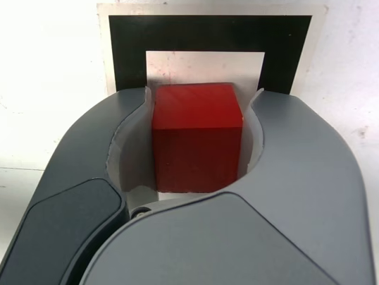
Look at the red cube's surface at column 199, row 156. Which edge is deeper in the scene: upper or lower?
Lower

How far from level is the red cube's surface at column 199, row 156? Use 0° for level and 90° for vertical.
7 deg

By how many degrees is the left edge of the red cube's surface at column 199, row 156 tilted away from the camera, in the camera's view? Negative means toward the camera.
-3

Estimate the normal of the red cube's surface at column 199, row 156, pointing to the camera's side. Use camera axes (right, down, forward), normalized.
[0.01, 0.53, -0.84]

